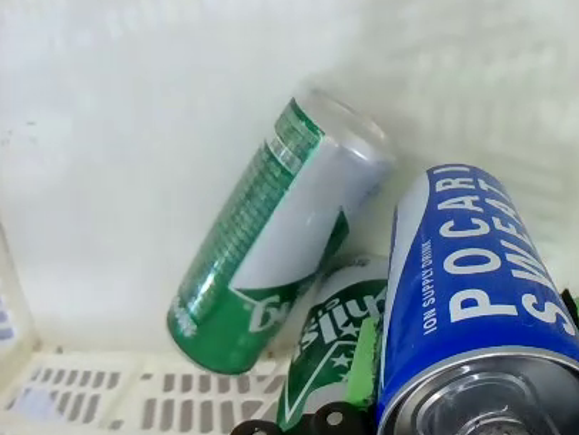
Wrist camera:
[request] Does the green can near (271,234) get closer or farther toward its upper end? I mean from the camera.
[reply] Closer.
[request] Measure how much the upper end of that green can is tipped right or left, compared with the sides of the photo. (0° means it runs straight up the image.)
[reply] Right by 30 deg.
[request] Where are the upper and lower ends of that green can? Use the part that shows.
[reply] (350,107) and (198,365)
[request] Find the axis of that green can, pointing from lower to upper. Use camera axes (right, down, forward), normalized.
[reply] x=0.49, y=-0.80, z=-0.33
